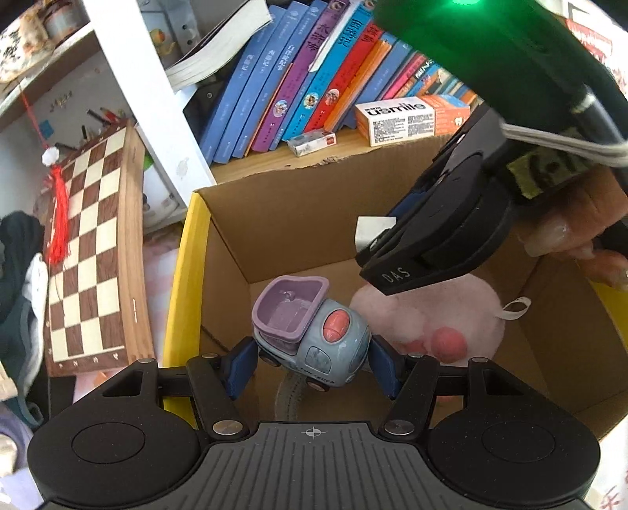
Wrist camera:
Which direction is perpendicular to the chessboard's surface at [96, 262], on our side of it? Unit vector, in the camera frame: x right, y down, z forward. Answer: (-0.09, -0.27, -0.96)
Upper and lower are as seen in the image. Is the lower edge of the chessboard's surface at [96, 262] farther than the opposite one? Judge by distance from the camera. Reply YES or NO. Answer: NO
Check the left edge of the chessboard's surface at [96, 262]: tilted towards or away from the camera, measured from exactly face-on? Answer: Away from the camera.
